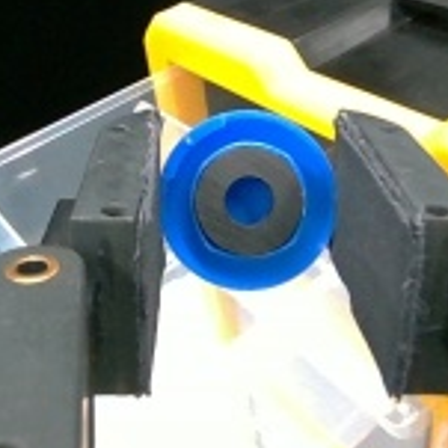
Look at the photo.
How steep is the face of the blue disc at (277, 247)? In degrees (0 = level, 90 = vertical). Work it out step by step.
Normal (right, down, forward): x=-0.03, y=0.08, z=-1.00
Up: x=-0.10, y=-0.78, z=-0.61
Result: 57 degrees
